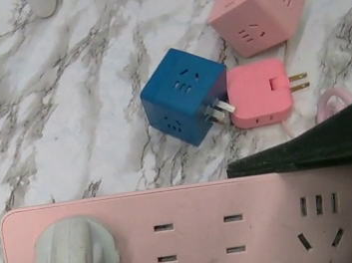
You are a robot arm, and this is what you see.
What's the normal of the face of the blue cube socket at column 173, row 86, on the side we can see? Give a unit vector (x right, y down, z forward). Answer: x=-0.15, y=-0.49, z=-0.86
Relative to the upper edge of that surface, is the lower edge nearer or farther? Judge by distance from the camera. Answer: Nearer.
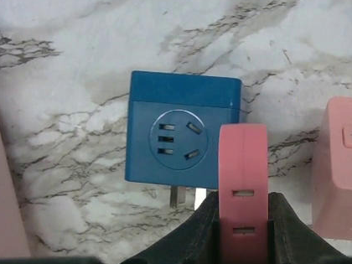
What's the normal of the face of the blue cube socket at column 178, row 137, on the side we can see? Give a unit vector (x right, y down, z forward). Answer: x=-0.29, y=-0.01, z=-0.96
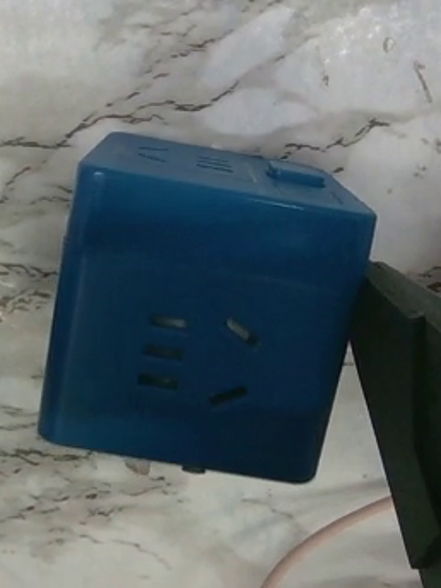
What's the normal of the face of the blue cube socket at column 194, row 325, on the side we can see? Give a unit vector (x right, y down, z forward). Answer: x=0.06, y=0.33, z=-0.94
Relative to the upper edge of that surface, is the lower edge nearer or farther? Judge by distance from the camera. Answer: Farther.
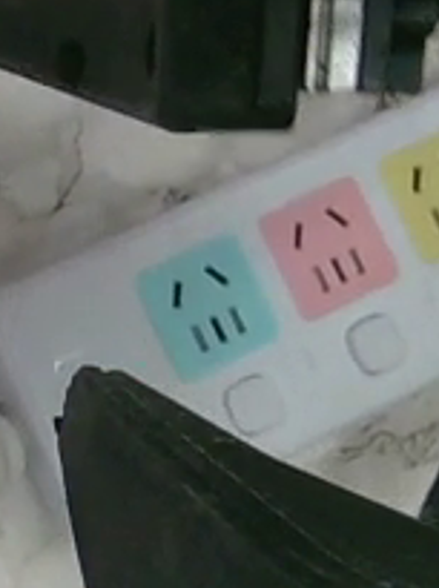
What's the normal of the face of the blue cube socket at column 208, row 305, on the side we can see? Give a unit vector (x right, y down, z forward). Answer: x=0.43, y=-0.09, z=-0.90
